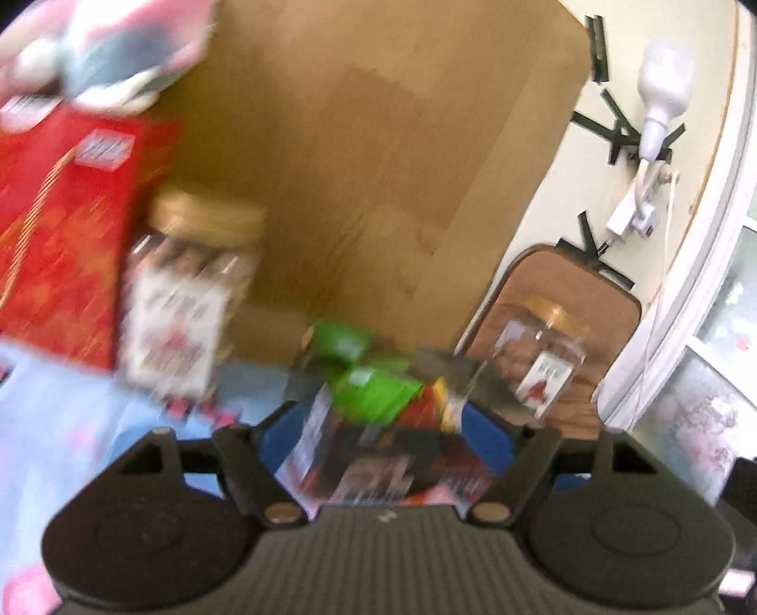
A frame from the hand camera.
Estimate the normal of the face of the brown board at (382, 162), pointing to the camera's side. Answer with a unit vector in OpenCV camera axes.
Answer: [0.23, 0.47, -0.85]
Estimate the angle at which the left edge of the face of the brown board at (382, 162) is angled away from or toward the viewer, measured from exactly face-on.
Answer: Toward the viewer by 14 degrees
